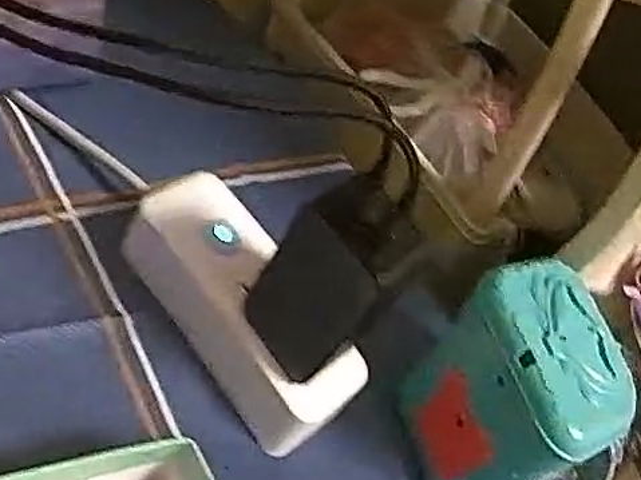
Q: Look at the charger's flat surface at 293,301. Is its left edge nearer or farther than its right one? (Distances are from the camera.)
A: farther
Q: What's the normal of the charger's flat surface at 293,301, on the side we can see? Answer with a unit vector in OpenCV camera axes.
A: x=-0.57, y=0.37, z=-0.74
